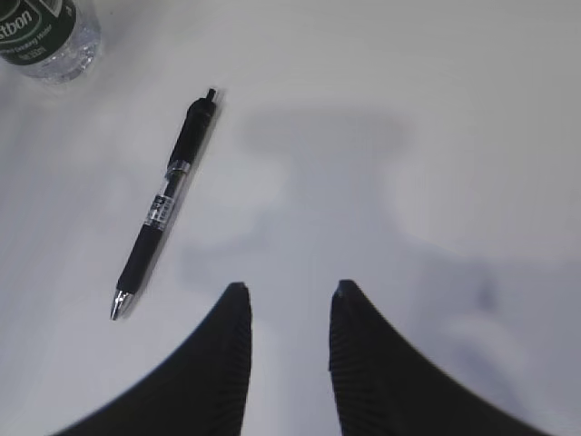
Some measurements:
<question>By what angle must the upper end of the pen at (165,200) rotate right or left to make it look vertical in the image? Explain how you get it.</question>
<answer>Ends: upper (211,88); lower (115,320)
Result: turn it 23° left</answer>
